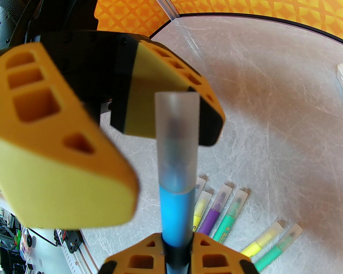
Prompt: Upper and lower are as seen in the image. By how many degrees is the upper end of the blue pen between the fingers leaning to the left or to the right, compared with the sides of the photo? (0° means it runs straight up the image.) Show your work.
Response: Ends: upper (177, 92); lower (178, 273)
Result: 0 degrees

